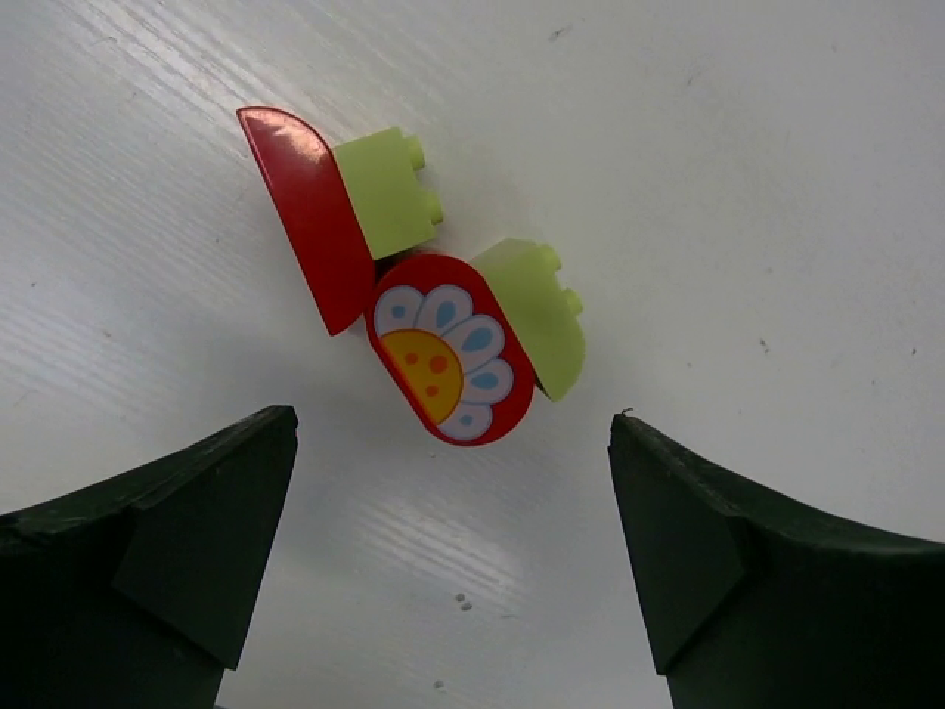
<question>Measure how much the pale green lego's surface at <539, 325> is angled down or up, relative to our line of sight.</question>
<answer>down by 10°</answer>
